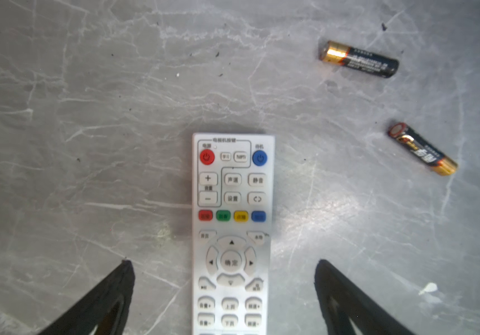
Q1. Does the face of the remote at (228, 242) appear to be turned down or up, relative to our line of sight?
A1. down

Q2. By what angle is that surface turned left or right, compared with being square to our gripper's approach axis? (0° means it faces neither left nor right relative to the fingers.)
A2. 1 degree left

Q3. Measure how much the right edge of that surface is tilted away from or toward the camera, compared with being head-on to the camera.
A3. 0 degrees

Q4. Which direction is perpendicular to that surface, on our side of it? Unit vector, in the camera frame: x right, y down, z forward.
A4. (0.07, 0.14, -0.99)

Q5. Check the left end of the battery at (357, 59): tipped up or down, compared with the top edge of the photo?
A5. up

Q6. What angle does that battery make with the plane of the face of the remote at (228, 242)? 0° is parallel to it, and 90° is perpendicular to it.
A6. 2 degrees

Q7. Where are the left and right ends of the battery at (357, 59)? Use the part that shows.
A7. (322, 49) and (396, 70)

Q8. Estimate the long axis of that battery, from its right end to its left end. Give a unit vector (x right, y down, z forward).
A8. (-0.96, -0.27, -0.06)

